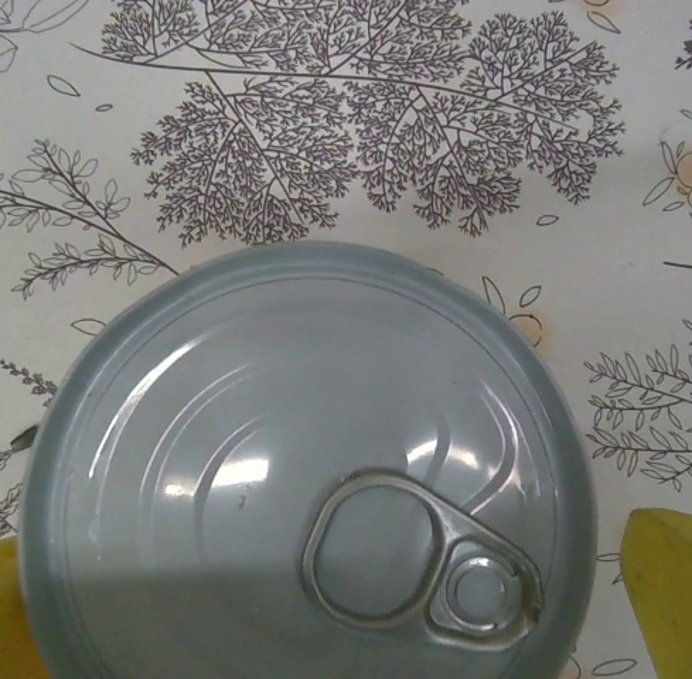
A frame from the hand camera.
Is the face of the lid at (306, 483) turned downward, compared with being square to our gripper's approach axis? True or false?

False.

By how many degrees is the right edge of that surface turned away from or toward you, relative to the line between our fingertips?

4° away from me.

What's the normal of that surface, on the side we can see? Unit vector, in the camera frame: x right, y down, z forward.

(0.04, -0.03, -1.00)

